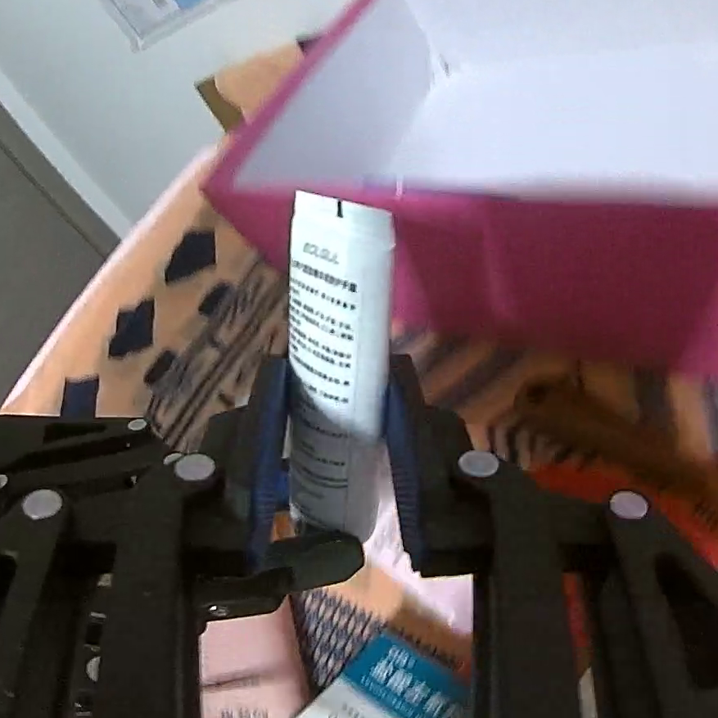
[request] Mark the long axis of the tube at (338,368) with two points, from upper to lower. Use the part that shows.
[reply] (350,194) and (325,540)
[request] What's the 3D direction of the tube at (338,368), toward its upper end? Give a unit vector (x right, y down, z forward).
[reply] (0.07, -0.90, -0.42)
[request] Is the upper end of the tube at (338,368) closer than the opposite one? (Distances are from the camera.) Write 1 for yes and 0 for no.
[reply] 1
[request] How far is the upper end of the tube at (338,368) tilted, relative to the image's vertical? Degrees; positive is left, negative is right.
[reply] -4
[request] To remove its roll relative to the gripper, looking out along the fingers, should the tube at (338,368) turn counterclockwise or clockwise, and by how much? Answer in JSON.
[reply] {"turn": "counterclockwise", "degrees": 3}
